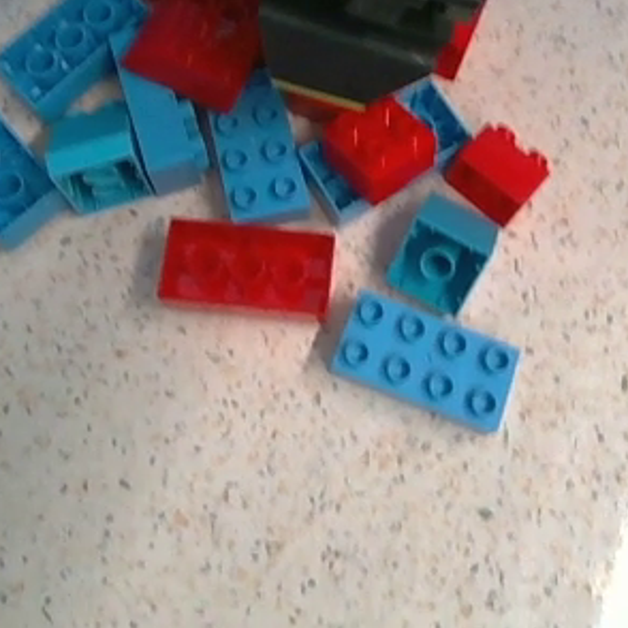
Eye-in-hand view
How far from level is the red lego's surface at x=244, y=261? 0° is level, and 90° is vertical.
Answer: 4 degrees
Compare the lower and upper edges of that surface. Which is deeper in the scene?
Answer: Upper
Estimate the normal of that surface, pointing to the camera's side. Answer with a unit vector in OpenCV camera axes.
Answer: [0.05, -0.12, -0.99]
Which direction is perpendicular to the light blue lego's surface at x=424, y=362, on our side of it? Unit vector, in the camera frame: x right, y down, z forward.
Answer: [0.02, -0.19, -0.98]
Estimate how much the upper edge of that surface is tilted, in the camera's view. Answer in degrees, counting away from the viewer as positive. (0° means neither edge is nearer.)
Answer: 8
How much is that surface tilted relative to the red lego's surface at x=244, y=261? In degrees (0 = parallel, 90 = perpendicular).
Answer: 4 degrees
